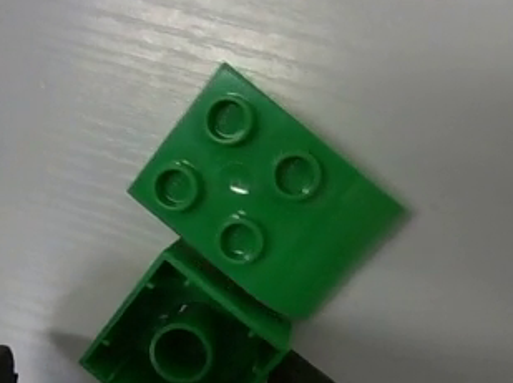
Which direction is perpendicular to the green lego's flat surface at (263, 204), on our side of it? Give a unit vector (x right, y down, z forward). x=-0.12, y=0.05, z=-0.99
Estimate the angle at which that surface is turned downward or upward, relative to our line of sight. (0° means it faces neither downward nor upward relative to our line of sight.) 4 deg down
